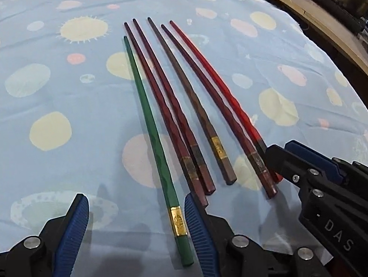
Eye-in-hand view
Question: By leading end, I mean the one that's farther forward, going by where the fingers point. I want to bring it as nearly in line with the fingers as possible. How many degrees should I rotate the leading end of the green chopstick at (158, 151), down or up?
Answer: Turn it down by 41°.

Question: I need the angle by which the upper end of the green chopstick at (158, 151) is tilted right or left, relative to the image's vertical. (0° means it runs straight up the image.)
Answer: Left by 15°.

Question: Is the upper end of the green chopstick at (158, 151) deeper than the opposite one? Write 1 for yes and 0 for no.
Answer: 1

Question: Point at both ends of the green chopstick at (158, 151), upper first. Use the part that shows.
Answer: (124, 36) and (188, 266)

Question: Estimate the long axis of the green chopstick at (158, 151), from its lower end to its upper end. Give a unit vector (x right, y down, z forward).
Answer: (-0.30, -0.83, 0.48)

